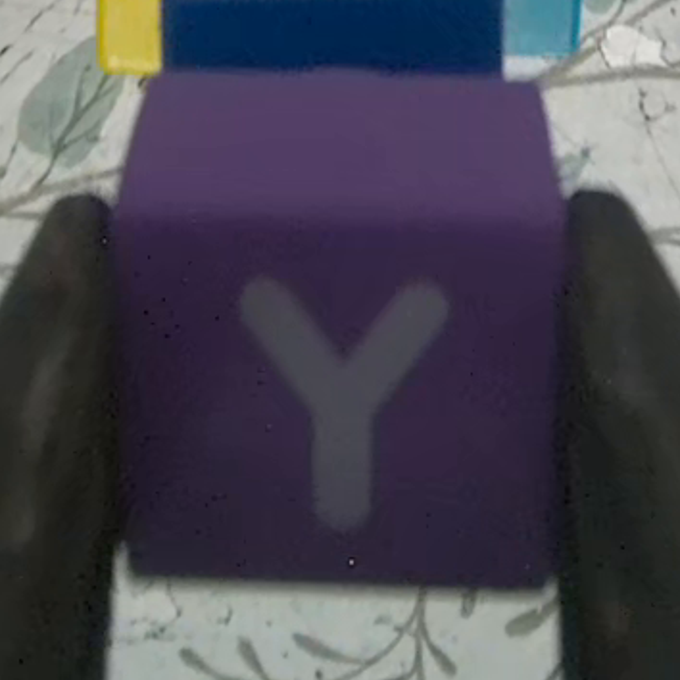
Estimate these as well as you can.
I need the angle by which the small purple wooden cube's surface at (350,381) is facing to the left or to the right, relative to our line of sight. 0°
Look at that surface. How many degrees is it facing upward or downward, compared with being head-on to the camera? 42° down
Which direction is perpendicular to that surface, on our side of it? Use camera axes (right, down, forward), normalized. (0.00, 0.65, -0.76)
